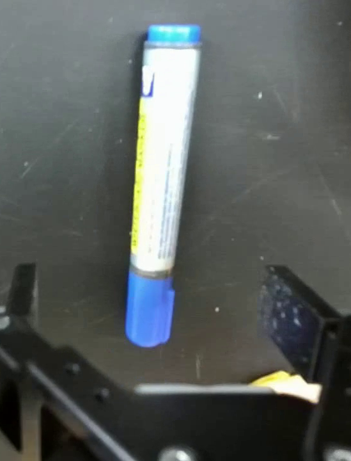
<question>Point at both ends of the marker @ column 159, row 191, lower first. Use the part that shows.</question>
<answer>column 145, row 347 and column 173, row 25</answer>
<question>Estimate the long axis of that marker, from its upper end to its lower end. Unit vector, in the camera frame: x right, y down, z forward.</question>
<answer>x=-0.10, y=0.89, z=0.45</answer>
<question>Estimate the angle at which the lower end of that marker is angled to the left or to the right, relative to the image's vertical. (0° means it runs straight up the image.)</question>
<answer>5 degrees to the left.</answer>
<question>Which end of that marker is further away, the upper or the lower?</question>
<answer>The lower end.</answer>
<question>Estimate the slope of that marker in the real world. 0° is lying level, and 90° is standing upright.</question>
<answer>2 degrees.</answer>
